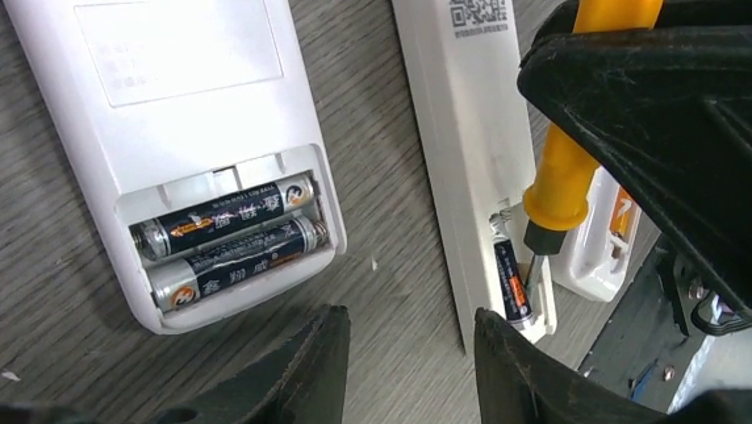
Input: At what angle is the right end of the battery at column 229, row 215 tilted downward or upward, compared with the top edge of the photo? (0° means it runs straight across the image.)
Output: up by 19 degrees
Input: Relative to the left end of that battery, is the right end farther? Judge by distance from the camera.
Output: yep
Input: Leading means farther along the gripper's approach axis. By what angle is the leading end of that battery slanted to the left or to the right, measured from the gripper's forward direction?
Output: right by 48 degrees
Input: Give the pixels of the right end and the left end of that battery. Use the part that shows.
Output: column 314, row 186 and column 136, row 246
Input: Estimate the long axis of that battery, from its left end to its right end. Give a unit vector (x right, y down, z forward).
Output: [0.76, -0.31, 0.57]
